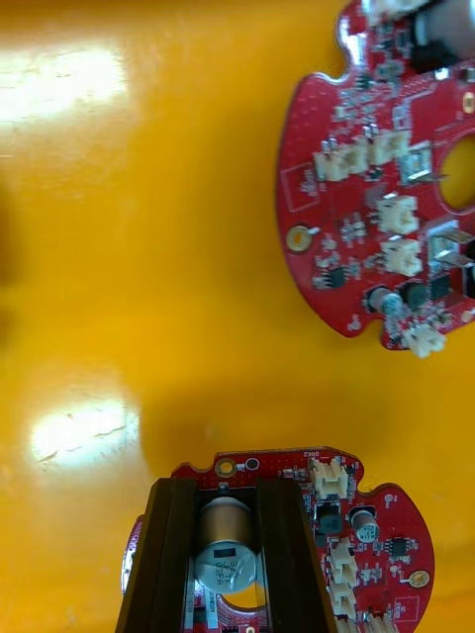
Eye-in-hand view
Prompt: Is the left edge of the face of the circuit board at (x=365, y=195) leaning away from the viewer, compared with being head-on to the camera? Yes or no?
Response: No

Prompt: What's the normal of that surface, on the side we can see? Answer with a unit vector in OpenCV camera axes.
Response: x=0.30, y=0.36, z=-0.88

